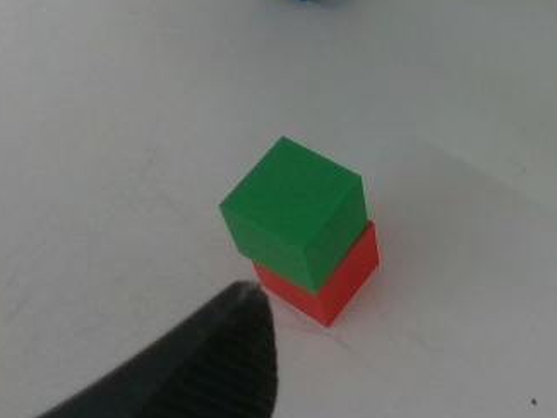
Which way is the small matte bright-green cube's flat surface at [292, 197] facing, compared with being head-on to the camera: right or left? Left
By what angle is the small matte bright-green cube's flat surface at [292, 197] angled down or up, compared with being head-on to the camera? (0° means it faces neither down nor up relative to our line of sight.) 28 deg up
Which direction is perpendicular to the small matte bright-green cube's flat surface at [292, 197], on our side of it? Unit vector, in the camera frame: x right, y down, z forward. [-0.15, -0.46, -0.88]
